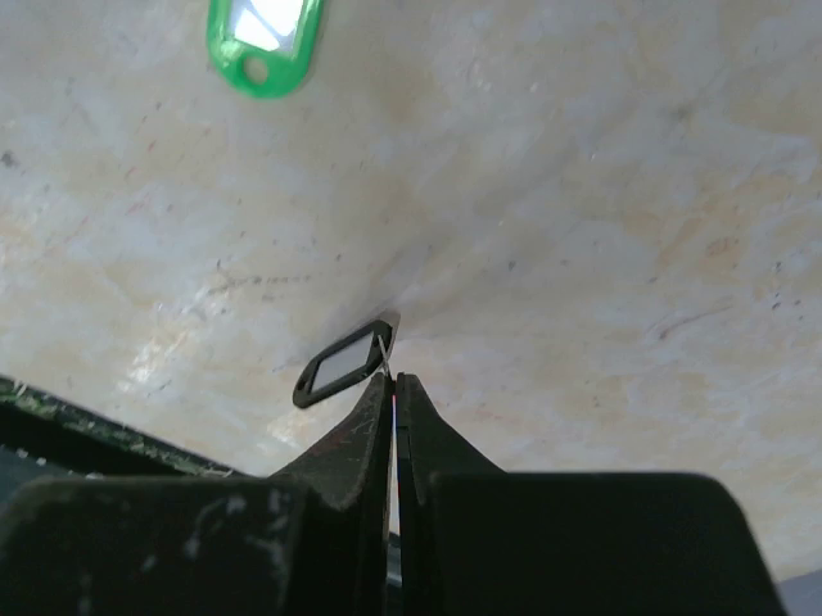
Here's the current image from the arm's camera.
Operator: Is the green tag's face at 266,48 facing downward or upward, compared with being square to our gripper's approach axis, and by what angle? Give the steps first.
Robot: Normal (right, down, forward): x=0.05, y=0.67, z=-0.74
Fingers: x=0.00, y=-0.76, z=0.65
Result: 7 degrees upward
